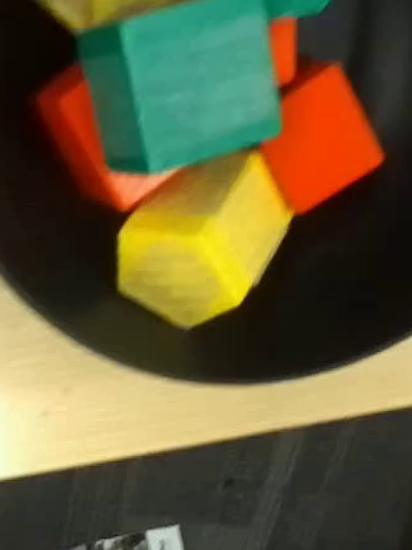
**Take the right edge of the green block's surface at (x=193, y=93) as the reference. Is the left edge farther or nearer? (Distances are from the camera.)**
Nearer

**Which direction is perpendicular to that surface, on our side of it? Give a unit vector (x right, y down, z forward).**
x=0.49, y=0.21, z=-0.85

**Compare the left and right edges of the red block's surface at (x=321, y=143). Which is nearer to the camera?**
Left

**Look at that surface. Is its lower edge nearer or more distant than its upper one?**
More distant

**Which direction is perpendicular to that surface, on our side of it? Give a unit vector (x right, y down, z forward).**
x=0.23, y=0.29, z=-0.93

